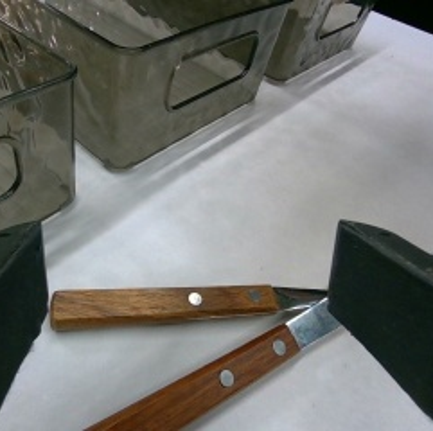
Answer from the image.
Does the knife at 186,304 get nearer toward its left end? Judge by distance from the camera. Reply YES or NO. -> YES
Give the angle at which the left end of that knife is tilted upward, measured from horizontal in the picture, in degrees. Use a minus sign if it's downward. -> -3
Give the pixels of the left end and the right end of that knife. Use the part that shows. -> 51,312 and 326,296
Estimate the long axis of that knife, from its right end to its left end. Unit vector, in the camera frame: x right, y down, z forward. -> x=-0.96, y=0.02, z=-0.29
